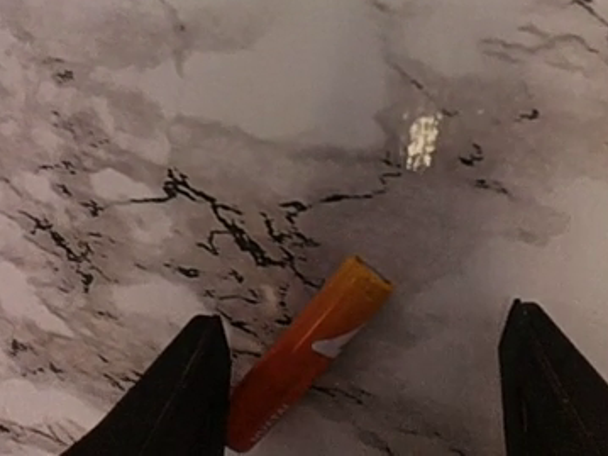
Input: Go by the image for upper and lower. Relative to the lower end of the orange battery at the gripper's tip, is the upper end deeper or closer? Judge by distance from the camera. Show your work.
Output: Ends: upper (x=373, y=270); lower (x=224, y=442)
Axis, lower to upper (right, down, forward): x=0.59, y=-0.77, z=-0.23
Result: Closer
